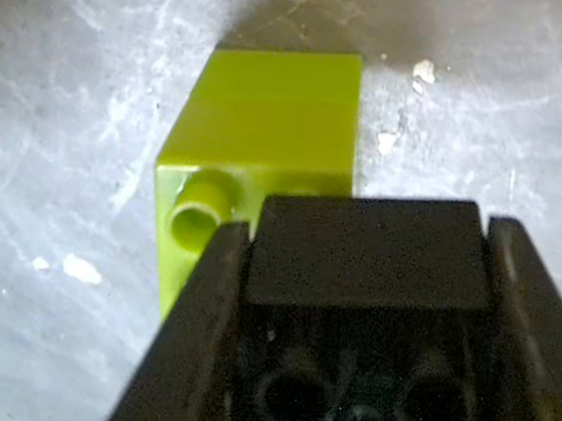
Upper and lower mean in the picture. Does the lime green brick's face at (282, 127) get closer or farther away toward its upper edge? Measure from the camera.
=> Farther away
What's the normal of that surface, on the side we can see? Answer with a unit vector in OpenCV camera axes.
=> [0.05, -0.84, -0.53]
